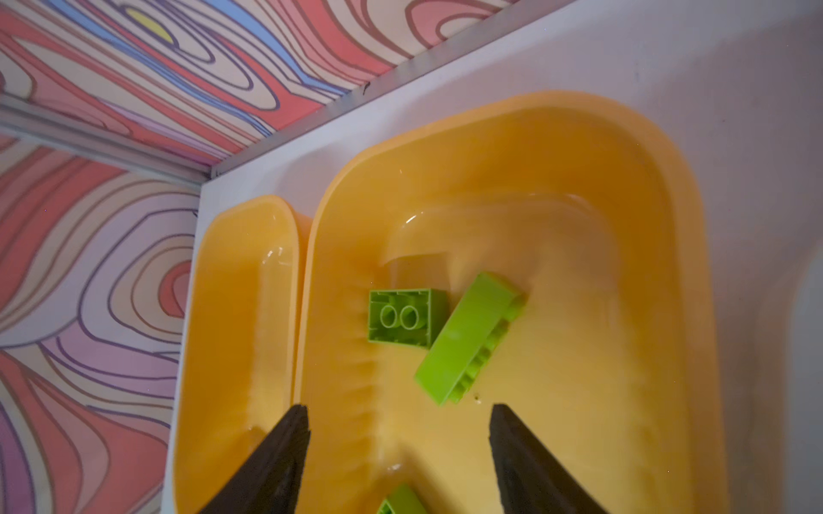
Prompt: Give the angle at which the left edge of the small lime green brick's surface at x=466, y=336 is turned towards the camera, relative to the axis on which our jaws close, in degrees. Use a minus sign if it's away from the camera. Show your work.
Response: Normal (right, down, forward): x=-0.51, y=-0.13, z=-0.85
Line between the fingertips: x=1.00, y=0.00, z=0.06
Result: -34

